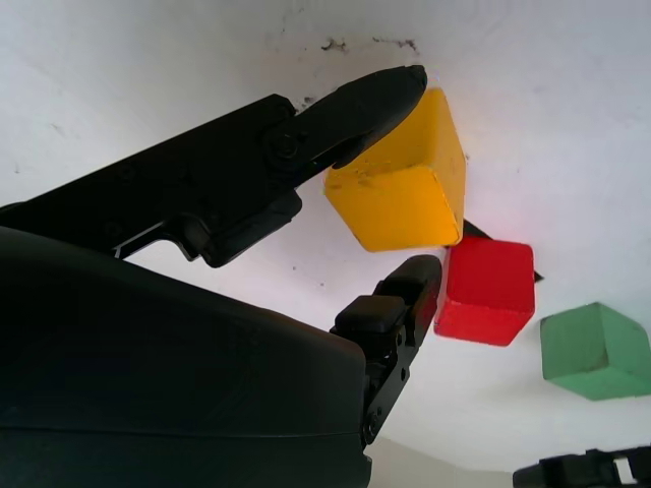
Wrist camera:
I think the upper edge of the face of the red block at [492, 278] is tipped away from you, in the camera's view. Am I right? Yes
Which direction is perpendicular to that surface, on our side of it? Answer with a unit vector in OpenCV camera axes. x=-0.09, y=-0.57, z=-0.82
